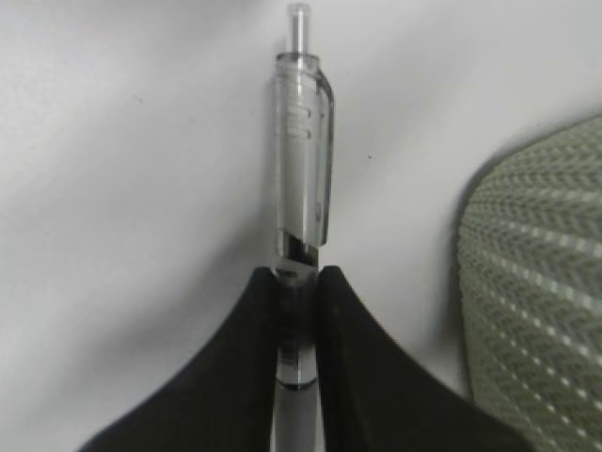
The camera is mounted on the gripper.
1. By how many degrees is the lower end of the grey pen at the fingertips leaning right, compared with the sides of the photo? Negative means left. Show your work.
Ends: lower column 292, row 451; upper column 306, row 4
Result: -2
